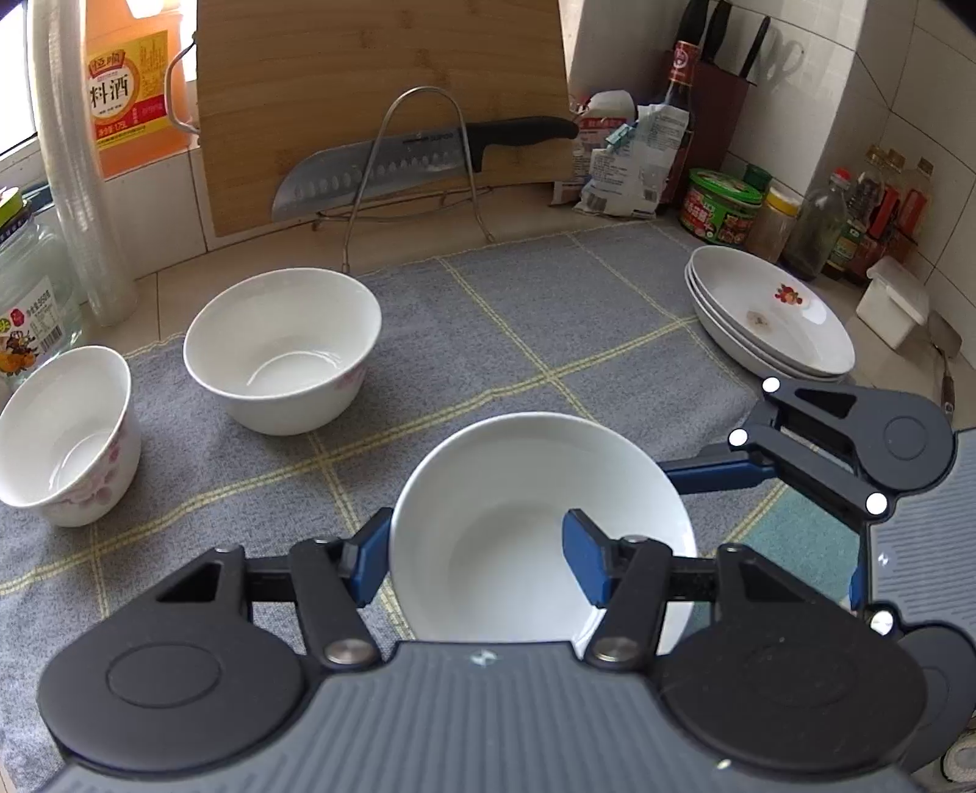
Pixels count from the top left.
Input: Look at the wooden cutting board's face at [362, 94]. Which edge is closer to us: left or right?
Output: The left edge.
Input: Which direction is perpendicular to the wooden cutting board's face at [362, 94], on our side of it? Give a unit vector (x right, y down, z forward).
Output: [0.56, 0.35, -0.75]
